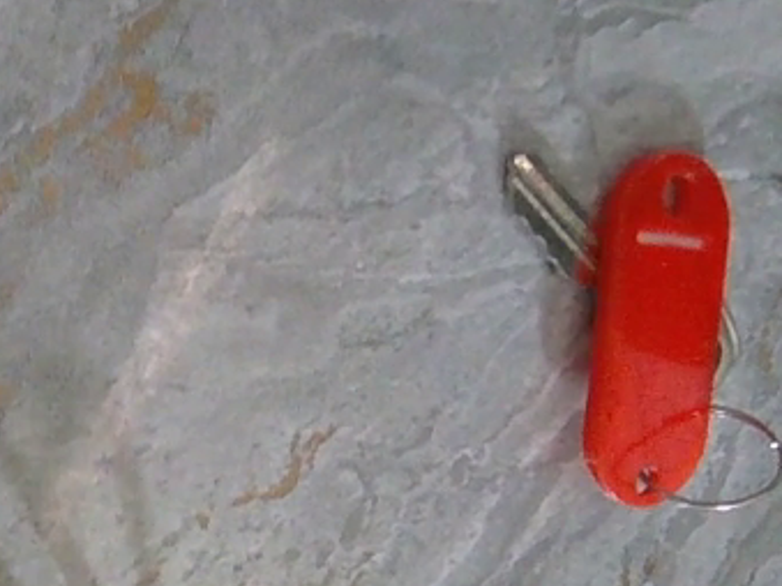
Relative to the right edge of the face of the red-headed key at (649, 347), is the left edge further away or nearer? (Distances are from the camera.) nearer
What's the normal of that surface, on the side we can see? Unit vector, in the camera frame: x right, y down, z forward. (0.60, 0.03, -0.80)
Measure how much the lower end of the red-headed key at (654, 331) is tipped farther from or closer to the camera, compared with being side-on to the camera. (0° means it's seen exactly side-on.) 2 degrees farther from the camera
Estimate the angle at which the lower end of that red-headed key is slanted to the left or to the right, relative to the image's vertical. 5 degrees to the left
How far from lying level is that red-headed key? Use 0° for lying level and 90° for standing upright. 5 degrees
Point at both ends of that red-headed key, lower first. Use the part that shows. (639, 505) and (668, 152)
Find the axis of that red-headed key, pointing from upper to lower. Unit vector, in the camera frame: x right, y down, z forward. (-0.04, 1.00, 0.00)
